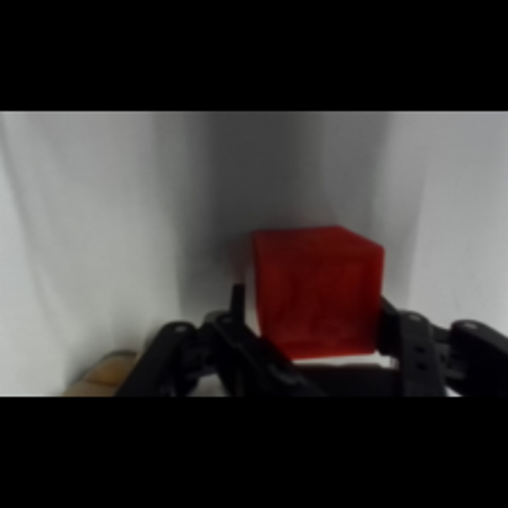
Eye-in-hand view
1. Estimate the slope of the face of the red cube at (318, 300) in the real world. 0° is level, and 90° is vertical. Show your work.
Normal (right, down, forward): x=0.05, y=0.22, z=-0.97
Up: x=0.07, y=0.25, z=-0.97
Result: 2°.
